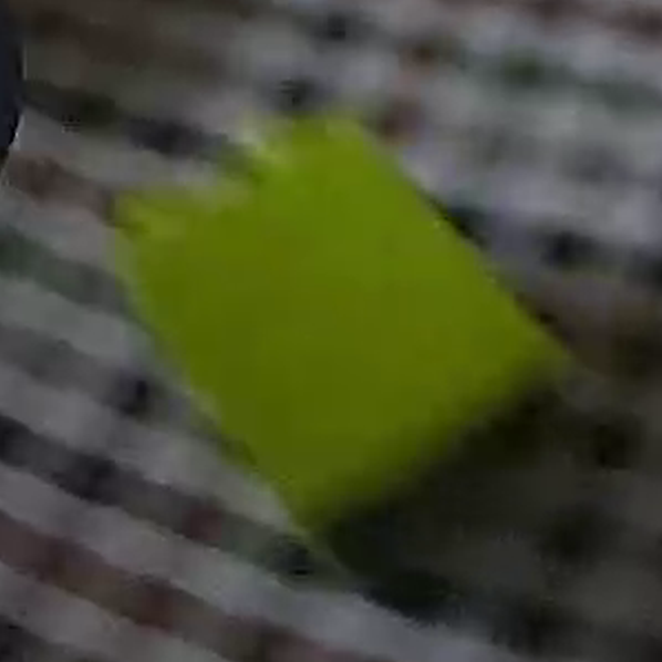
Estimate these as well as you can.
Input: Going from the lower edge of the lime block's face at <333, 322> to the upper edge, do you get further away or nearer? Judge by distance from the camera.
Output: Further away.
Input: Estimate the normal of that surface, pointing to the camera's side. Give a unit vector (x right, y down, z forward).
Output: x=-0.16, y=-0.38, z=-0.91
